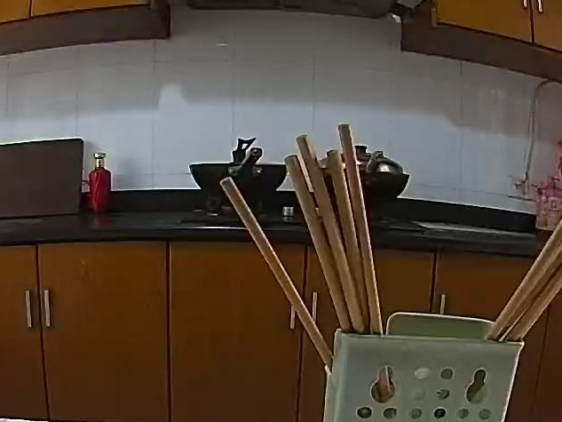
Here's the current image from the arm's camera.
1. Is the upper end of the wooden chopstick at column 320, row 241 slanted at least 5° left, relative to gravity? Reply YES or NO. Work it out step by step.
Ends: upper column 290, row 155; lower column 347, row 329
Axis, lower to upper (right, down, forward): (-0.32, -0.89, -0.34)
Up: (0.05, -1.00, -0.03)
Result: YES
